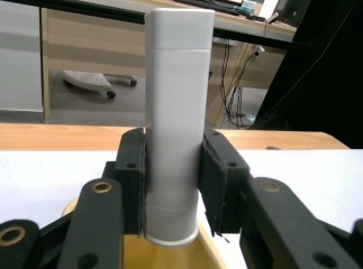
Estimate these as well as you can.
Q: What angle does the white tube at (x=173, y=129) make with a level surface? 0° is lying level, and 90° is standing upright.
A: 70 degrees
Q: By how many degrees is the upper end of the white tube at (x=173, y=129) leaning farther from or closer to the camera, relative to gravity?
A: farther from the camera by 13 degrees
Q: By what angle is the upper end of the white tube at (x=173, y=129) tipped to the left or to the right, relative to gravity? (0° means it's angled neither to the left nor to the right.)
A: to the left by 15 degrees
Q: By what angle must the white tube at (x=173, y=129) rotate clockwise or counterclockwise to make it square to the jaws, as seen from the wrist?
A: 0 degrees
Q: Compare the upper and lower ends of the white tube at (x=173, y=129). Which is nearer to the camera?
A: the upper end
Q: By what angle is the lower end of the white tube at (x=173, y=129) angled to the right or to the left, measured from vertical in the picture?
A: to the left by 2 degrees
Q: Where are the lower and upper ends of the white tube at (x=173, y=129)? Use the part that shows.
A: (x=169, y=246) and (x=177, y=9)
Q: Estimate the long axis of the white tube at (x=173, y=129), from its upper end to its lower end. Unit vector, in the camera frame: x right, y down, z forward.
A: x=-0.04, y=0.96, z=0.29
